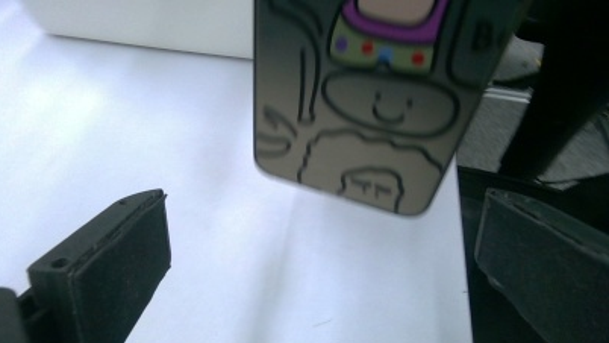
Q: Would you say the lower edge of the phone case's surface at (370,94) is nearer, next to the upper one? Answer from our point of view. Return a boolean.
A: false
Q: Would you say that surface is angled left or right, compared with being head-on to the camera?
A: left
